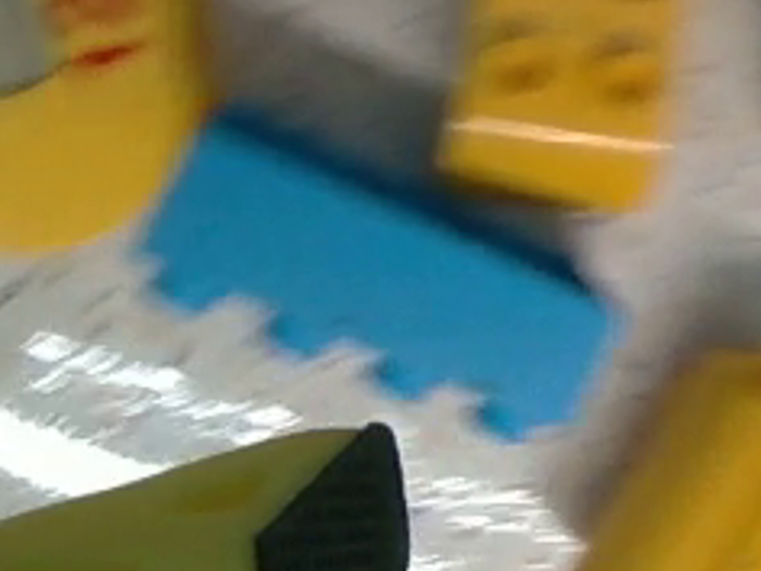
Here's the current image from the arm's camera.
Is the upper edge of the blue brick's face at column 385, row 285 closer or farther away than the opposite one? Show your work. Normal (right, down, forward): [0.03, 0.29, -0.96]
Result: closer
